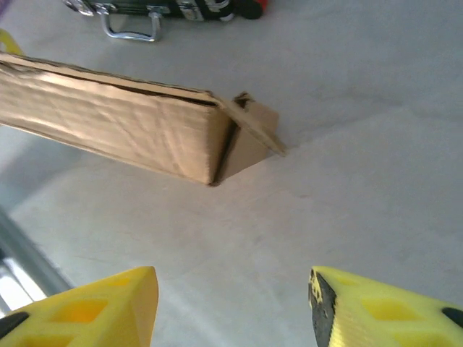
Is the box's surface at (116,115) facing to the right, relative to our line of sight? No
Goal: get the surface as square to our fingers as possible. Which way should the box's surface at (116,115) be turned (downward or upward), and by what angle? Turn it 7° up
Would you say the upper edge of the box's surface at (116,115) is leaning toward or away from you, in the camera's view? Toward
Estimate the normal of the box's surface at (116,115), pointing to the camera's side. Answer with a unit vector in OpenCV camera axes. [-0.41, 0.50, -0.76]
